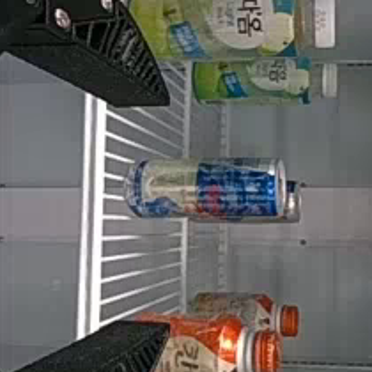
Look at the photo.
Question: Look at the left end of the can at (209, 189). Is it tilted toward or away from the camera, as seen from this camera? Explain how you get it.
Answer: Ends: left (125, 193); right (286, 185)
Axis, right to left (right, down, forward): (-0.93, 0.05, 0.38)
Result: Away.

